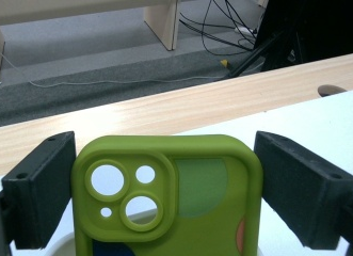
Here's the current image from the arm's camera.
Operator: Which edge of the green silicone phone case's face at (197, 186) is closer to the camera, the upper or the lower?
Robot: Upper.
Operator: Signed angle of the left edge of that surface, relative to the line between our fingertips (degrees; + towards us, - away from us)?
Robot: 0
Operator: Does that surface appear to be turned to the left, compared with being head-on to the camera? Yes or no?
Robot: No.
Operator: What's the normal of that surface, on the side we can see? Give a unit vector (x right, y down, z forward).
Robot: x=0.13, y=0.09, z=-0.99
